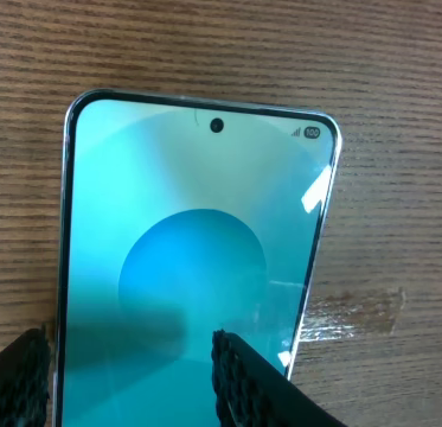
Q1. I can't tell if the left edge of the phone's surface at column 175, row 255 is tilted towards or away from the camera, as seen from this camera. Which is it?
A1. Towards the camera.

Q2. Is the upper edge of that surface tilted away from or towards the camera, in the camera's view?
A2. Towards the camera.

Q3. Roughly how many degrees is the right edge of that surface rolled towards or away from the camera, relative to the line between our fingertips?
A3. Away from the camera by 11 deg.

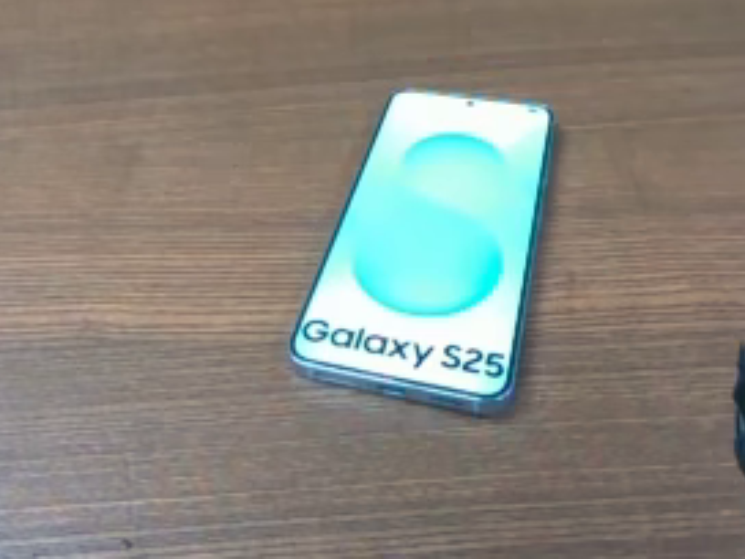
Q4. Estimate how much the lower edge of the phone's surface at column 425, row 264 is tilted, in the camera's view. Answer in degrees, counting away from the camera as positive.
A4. -44

